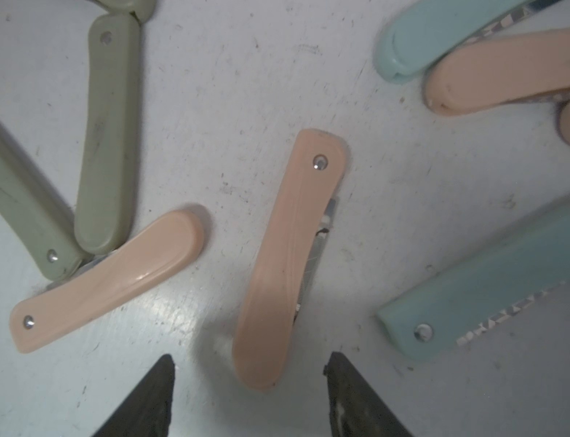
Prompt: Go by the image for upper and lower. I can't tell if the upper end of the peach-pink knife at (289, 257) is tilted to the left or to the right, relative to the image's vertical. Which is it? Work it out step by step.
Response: Ends: upper (329, 132); lower (247, 386)
Result: to the right

